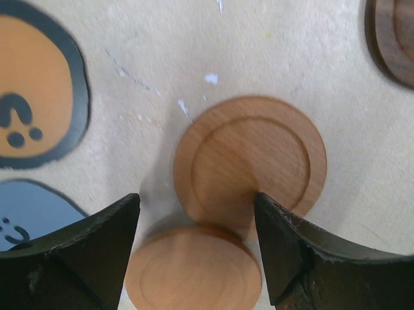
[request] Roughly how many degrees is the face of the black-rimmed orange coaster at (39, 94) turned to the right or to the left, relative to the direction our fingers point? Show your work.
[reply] Normal (right, down, forward): (0.02, 0.28, -0.96)
Fingers: (0.00, -0.73, 0.68)
Result: To the right by 1°.
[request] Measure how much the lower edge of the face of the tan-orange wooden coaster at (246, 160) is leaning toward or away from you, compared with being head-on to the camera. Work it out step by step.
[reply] Normal (right, down, forward): (0.01, 0.31, -0.95)
Result: Away from me by 20°.
